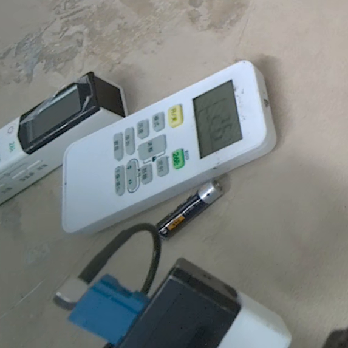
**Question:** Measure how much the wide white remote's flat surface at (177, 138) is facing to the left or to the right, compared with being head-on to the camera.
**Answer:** Left by 42°

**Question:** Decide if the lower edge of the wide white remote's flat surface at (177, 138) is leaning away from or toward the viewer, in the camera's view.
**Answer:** Toward

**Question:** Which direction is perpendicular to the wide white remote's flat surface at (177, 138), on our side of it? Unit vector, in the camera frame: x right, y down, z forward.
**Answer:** x=-0.65, y=-0.26, z=-0.72

